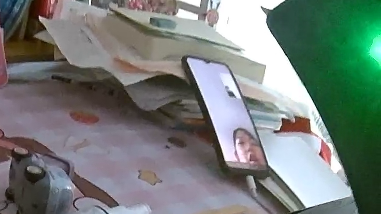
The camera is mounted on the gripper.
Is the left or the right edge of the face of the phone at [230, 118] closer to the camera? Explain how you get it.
Normal (right, down, forward): [0.48, -0.54, -0.69]
Result: The left edge
